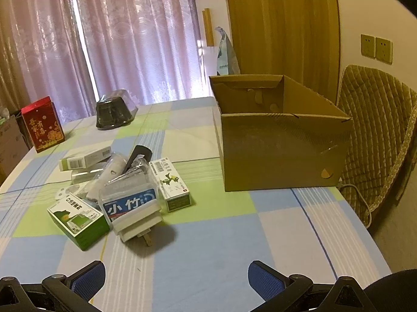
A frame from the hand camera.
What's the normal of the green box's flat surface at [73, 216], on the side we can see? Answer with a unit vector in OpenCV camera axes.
(-0.05, -0.88, -0.48)

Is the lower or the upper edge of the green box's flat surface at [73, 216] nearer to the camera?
The lower edge

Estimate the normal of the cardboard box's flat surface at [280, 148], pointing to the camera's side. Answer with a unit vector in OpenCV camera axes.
(0.02, 0.50, -0.87)

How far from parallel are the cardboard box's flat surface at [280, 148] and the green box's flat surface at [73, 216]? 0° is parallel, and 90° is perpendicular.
89°

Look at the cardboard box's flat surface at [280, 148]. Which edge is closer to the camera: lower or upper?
The upper edge

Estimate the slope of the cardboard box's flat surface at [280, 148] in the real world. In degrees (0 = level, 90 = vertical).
90°

